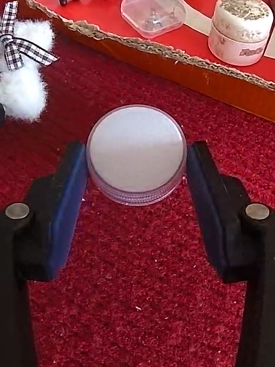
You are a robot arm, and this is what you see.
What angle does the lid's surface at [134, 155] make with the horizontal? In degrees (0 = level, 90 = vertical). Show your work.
Normal (right, down, forward): (-0.02, -0.35, -0.94)
Up: (-0.04, -0.37, -0.93)
Result: 2 degrees.
